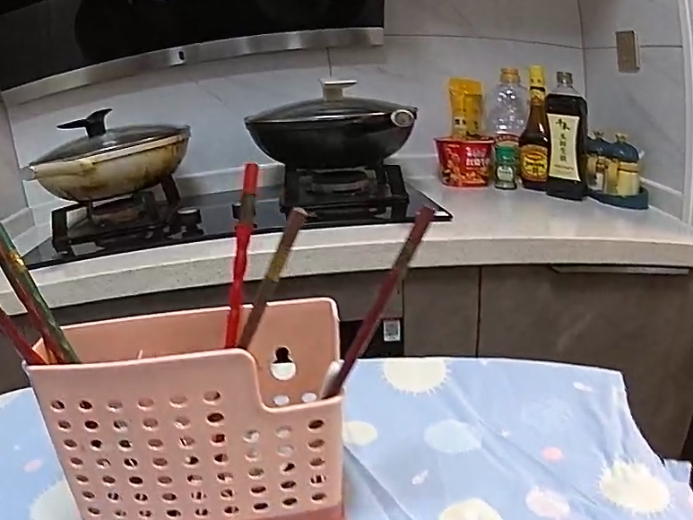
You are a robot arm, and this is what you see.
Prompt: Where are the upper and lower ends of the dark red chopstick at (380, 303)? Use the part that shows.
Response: (431, 206) and (328, 400)

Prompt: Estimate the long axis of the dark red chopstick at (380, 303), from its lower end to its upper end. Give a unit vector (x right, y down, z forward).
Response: [0.44, -0.88, -0.15]

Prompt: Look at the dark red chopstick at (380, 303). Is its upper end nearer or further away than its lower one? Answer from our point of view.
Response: Nearer

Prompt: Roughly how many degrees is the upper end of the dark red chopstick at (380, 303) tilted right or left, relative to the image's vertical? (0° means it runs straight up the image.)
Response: 28 deg right

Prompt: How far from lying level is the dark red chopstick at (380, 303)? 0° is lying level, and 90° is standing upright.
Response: 60 deg

